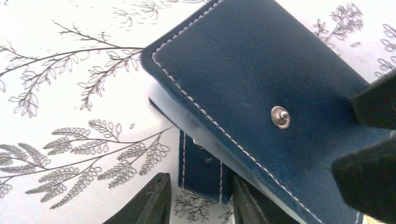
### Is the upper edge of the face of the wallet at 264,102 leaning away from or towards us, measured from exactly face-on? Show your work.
Normal (right, down, forward): x=0.32, y=-0.20, z=-0.93
Result: Away from us.

